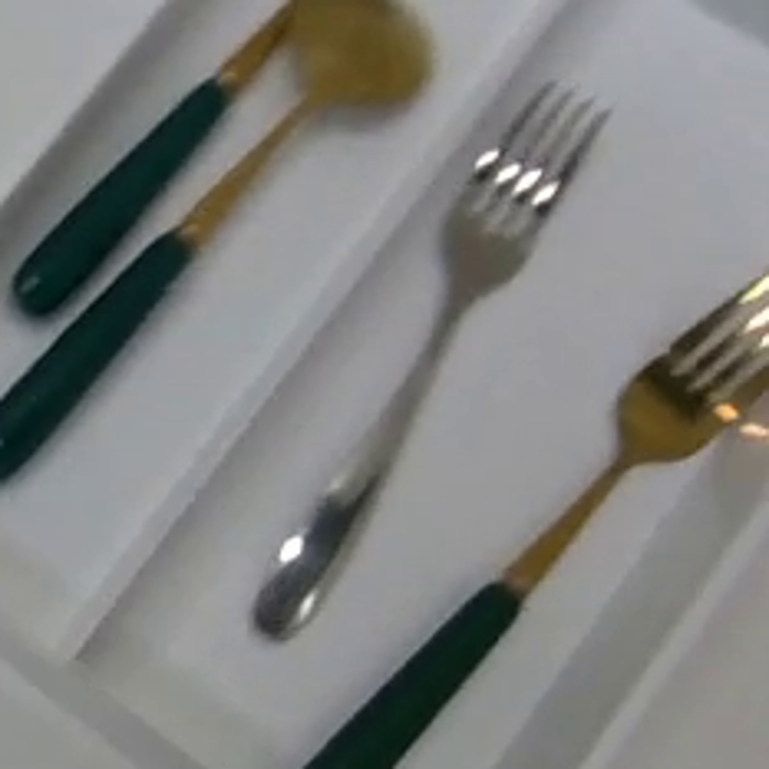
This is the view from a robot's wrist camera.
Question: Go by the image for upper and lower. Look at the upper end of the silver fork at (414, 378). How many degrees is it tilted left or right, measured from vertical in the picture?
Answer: 29° right

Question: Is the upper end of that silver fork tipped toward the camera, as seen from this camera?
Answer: no

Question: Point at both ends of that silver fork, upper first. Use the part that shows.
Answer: (572, 89) and (271, 638)

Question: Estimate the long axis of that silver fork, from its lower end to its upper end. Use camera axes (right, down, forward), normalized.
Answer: x=0.41, y=-0.82, z=0.40

